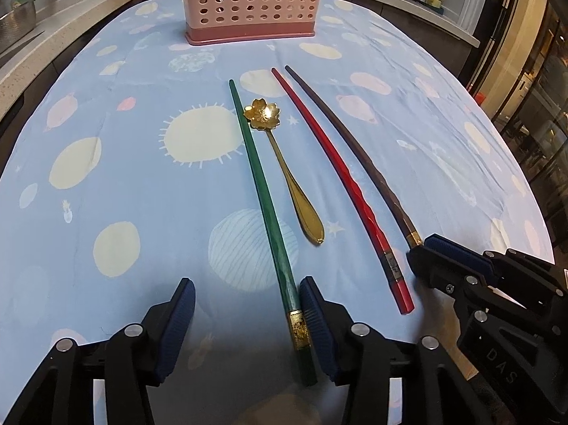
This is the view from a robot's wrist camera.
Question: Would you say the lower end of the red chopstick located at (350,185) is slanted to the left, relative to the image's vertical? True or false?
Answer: False.

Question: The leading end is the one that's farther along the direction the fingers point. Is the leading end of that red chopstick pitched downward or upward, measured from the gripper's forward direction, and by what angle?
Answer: 47 degrees up.

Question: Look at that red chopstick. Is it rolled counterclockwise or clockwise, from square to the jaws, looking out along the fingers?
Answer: CCW.

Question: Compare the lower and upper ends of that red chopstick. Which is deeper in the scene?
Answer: Upper.

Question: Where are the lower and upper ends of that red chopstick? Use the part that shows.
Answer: (408,313) and (272,68)

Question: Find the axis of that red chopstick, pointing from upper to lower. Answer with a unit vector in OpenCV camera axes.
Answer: [0.34, 0.84, -0.42]

